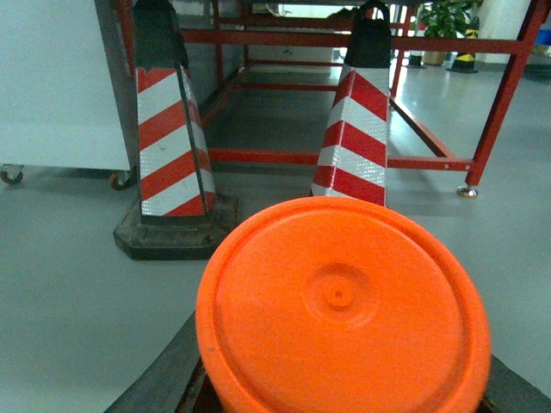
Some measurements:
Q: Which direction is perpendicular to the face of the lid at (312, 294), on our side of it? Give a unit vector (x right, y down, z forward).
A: (0.00, -0.25, -0.97)
